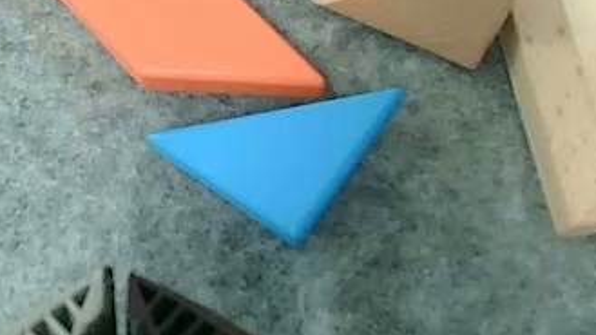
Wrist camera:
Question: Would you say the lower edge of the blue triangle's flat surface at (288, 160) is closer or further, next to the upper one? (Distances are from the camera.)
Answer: closer

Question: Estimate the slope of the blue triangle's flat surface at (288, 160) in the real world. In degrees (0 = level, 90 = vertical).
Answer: 3°

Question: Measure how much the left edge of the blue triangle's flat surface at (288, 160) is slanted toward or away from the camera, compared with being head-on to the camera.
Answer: 1° away from the camera

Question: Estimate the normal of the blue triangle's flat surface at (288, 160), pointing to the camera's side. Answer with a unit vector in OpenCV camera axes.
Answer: [0.00, -0.29, -0.96]

